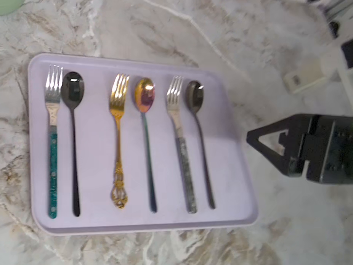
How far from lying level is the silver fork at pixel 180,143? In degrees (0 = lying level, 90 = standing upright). 1°.
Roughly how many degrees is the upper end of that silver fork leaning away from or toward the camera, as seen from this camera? 17° away from the camera.
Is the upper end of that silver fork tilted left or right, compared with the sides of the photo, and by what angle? 10° left.
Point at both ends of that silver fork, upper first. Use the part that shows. 168,77 and 193,213
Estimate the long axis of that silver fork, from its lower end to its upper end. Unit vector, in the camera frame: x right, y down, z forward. [-0.16, -0.94, 0.31]
